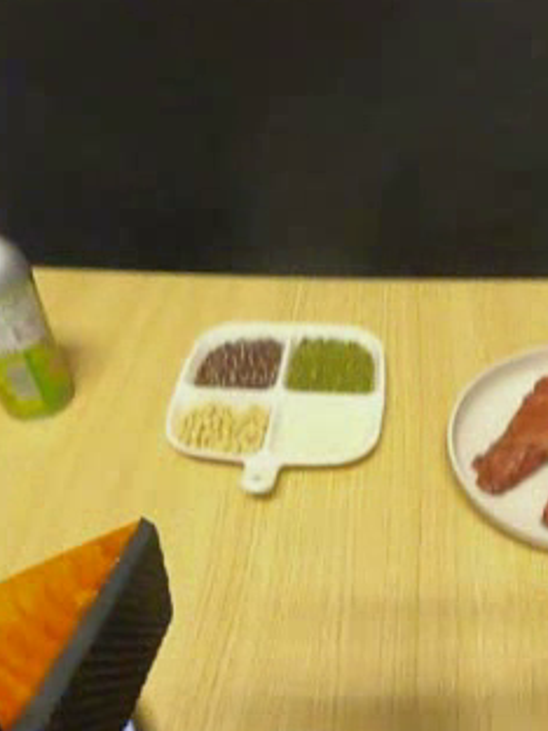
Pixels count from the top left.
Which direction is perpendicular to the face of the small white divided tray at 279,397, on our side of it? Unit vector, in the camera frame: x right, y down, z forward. x=-0.11, y=-0.75, z=-0.65
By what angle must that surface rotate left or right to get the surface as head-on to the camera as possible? Turn it right by 9°
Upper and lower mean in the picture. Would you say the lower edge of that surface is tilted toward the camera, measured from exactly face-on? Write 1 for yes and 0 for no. 1
